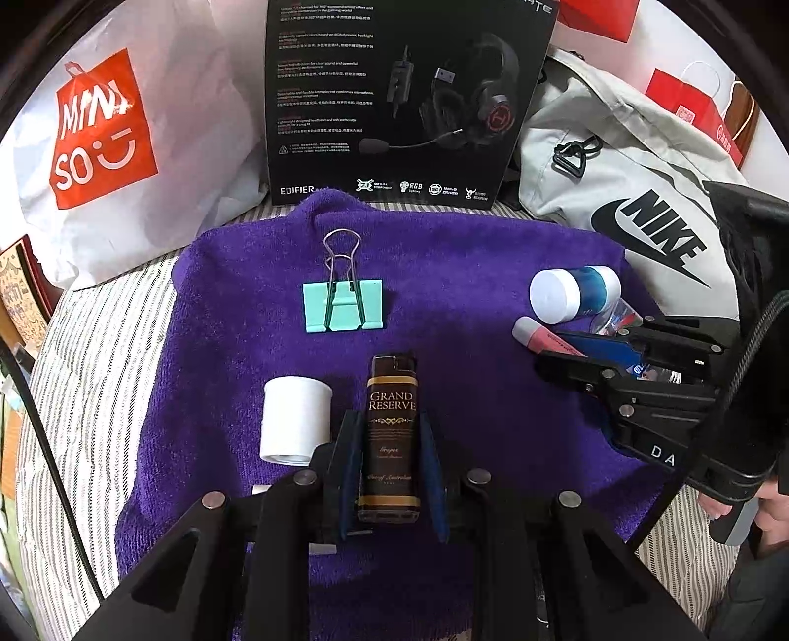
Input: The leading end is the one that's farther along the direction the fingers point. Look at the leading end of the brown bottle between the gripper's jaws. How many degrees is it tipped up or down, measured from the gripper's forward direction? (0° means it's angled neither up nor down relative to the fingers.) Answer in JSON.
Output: {"direction": "up", "degrees": 40}
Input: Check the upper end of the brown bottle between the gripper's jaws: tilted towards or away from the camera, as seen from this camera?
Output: away
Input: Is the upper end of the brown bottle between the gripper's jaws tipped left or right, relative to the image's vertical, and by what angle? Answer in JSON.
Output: {"direction": "right", "degrees": 2}
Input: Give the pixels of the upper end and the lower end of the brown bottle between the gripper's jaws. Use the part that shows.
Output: [393, 354] and [387, 523]
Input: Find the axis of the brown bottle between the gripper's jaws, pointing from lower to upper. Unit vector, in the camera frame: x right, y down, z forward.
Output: [0.03, -0.78, 0.63]
